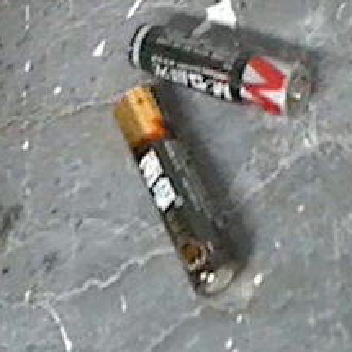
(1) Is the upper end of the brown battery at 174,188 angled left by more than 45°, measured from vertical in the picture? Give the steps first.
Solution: Ends: upper 125,93; lower 225,288
Result: No
